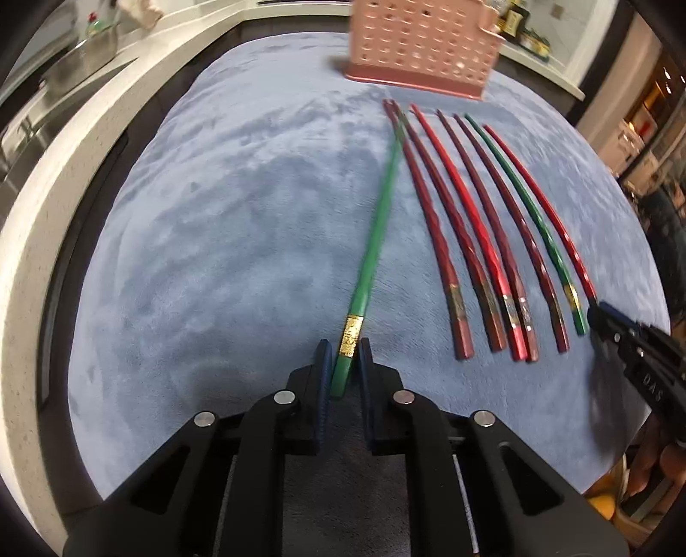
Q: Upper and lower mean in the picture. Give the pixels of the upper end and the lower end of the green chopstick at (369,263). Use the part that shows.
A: (401,127) and (334,397)
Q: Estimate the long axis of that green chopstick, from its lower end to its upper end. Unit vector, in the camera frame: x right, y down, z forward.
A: (0.26, -0.87, 0.42)
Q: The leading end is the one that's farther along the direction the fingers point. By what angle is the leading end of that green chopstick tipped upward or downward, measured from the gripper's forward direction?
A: 49° up
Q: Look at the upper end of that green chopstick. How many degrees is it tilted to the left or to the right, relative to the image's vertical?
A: 14° right
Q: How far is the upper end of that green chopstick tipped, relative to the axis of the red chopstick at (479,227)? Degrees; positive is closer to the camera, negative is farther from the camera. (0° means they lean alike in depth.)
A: -5
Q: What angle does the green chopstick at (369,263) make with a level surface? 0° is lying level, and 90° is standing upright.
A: 0°
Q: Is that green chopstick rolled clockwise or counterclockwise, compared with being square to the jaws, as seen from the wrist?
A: CW
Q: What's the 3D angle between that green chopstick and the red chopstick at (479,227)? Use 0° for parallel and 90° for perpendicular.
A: 23°
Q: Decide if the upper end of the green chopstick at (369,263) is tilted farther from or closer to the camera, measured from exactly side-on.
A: farther
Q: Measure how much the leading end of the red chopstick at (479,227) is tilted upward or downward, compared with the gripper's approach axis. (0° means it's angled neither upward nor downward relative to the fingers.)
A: 51° up
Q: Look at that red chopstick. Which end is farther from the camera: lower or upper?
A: upper
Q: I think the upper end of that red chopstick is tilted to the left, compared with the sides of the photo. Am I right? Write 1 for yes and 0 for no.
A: 1
